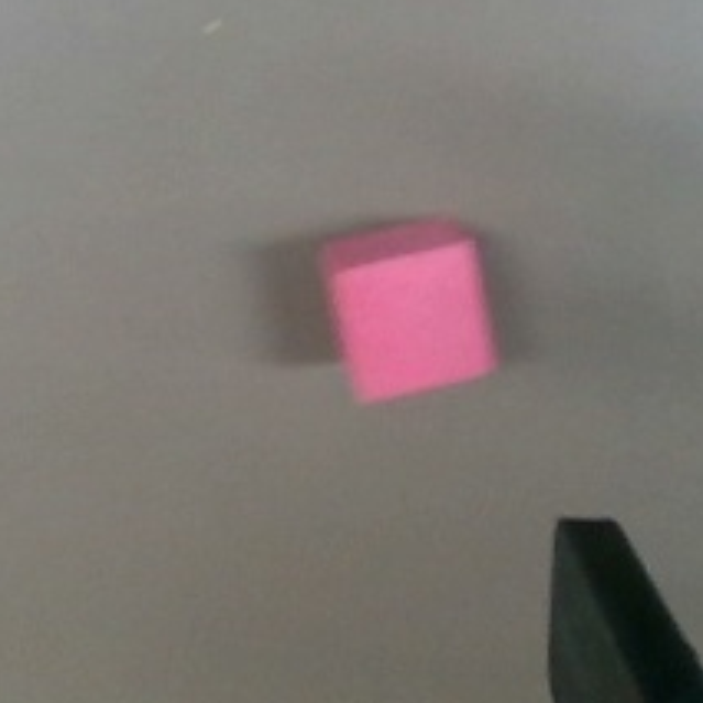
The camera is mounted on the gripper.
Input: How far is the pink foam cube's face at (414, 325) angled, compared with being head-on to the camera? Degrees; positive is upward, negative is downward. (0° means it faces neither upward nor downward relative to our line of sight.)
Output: -16
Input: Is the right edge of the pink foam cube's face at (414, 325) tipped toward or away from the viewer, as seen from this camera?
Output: away
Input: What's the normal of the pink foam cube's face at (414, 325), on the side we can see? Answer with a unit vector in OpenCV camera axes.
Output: [0.11, 0.29, -0.95]
